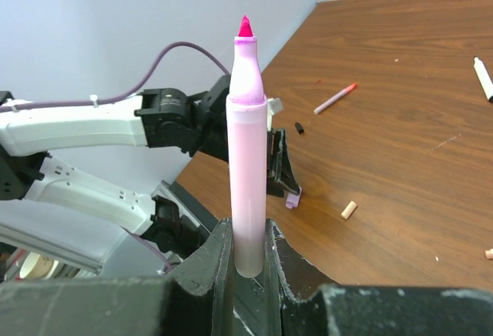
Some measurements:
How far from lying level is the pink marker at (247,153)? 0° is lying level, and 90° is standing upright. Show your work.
Ends: upper (246,16); lower (248,277)
Axis, lower to upper (right, down, forward): (-0.01, -0.91, -0.42)
Up: (-0.56, -0.54, -0.63)
Result: 49 deg
